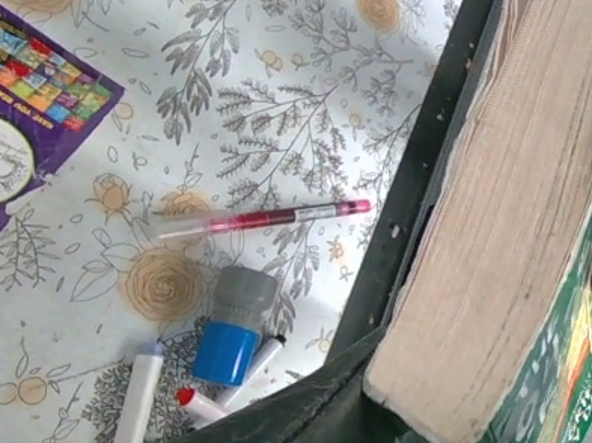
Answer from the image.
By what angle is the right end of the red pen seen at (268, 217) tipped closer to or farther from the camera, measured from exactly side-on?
farther from the camera by 27°
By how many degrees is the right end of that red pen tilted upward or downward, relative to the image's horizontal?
upward by 6°
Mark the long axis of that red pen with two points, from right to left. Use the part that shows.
(371, 206) and (154, 230)
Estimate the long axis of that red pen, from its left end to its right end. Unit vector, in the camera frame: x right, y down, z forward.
(0.87, -0.12, 0.48)
